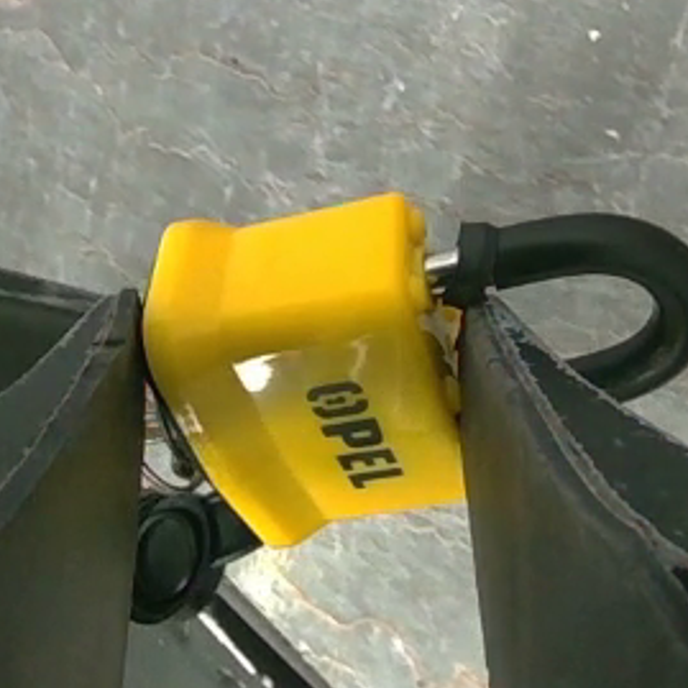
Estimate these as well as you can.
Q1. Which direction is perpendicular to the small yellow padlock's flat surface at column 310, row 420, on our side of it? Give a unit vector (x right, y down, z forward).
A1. (0.01, 0.68, -0.73)

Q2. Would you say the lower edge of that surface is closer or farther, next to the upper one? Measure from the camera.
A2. farther

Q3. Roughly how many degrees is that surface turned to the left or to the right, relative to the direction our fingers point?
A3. 0 deg

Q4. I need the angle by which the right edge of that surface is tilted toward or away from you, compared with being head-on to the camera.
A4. 1 deg toward

